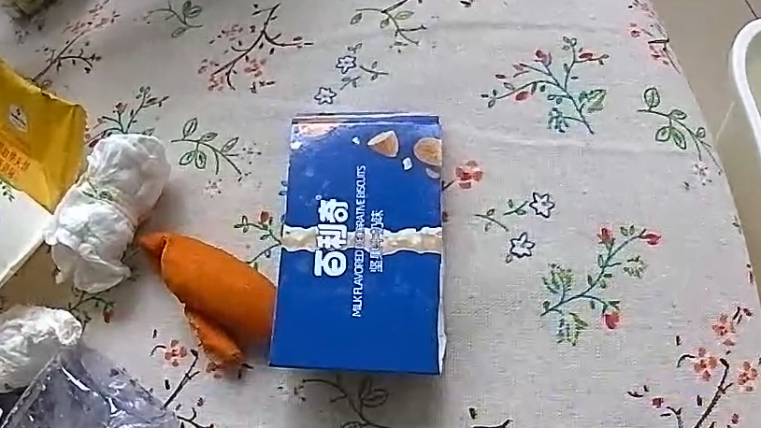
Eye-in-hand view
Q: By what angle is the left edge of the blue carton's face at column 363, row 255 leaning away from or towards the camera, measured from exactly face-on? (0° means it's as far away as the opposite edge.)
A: 2 degrees away
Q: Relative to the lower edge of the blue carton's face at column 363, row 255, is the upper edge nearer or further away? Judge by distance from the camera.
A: further away
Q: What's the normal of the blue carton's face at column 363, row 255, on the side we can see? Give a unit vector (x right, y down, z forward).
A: (-0.01, -0.41, -0.91)
